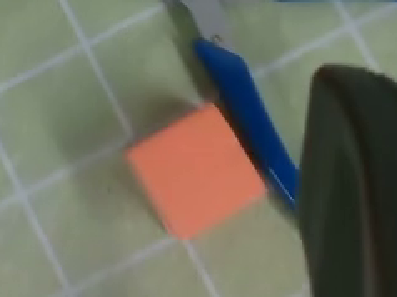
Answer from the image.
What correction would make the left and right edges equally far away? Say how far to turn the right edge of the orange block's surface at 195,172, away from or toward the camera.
turn it 8 degrees toward the camera

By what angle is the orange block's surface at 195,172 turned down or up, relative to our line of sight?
5 degrees down

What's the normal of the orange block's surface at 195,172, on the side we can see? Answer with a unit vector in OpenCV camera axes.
(0.14, 0.06, -0.99)

